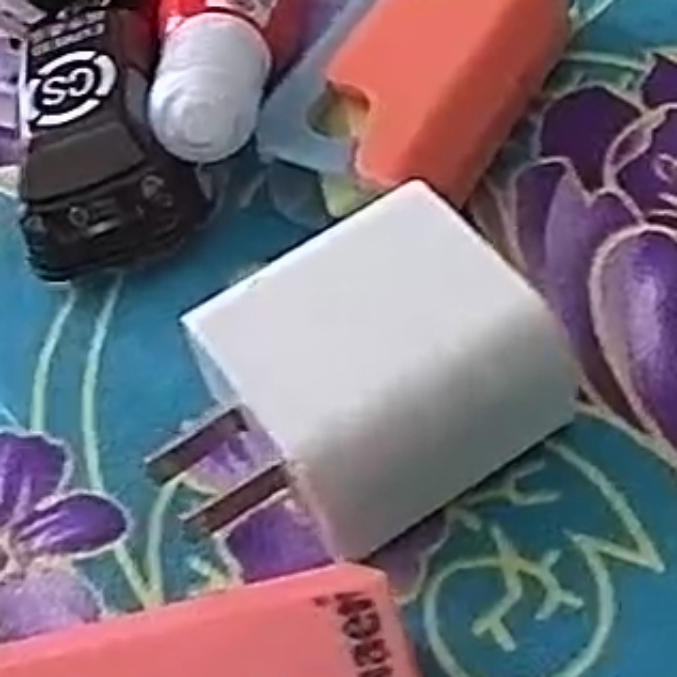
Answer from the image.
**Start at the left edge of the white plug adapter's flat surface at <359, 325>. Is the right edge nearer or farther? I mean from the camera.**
Nearer.

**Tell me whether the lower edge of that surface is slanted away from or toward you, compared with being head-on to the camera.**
Toward me.

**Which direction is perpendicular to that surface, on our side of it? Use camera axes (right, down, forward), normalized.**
(-0.20, -0.60, -0.77)

